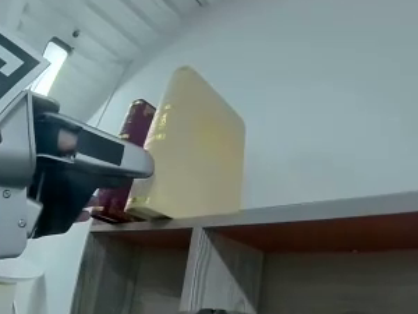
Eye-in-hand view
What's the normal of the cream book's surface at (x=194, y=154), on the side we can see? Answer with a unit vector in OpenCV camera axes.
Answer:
[0.72, -0.28, -0.64]
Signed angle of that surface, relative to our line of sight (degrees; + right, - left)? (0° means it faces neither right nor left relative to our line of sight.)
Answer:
44
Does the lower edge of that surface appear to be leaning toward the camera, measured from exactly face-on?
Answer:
yes
